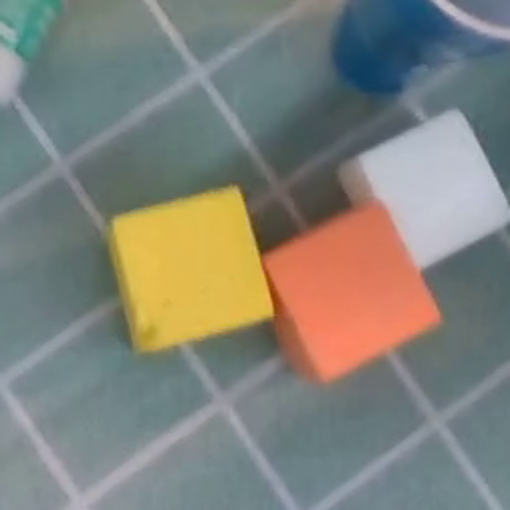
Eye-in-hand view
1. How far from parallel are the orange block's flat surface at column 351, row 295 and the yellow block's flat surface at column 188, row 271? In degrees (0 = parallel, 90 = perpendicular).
3°.
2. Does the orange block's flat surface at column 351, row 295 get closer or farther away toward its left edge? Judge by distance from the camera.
Closer.
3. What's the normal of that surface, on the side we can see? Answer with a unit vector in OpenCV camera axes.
x=0.15, y=-0.06, z=-0.99
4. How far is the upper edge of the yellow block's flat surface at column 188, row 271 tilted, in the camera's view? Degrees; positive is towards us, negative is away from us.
-4
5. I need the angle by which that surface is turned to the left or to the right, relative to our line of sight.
To the right by 3°.
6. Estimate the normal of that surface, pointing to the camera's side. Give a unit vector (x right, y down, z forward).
x=0.10, y=-0.08, z=-0.99
